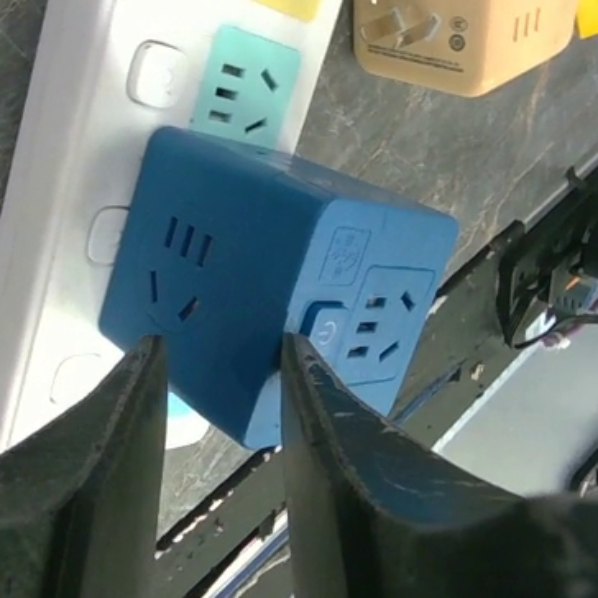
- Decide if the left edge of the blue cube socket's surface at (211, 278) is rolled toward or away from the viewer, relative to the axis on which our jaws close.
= Away
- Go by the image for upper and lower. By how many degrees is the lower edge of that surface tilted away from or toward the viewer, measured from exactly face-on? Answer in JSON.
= {"direction": "toward", "degrees": 4}
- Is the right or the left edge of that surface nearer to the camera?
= The right edge
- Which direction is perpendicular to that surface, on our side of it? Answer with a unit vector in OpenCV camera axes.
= (-0.60, -0.02, -0.80)
